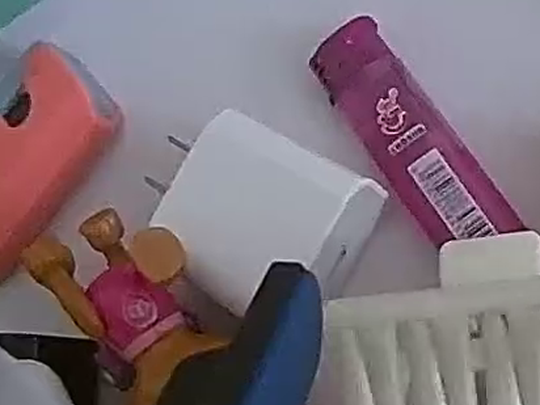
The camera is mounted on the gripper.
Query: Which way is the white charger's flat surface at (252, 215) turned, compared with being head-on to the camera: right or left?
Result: left
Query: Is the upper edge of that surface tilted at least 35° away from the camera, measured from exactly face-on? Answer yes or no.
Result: no
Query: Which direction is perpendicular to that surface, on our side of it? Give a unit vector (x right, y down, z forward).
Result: x=-0.40, y=-0.26, z=-0.88
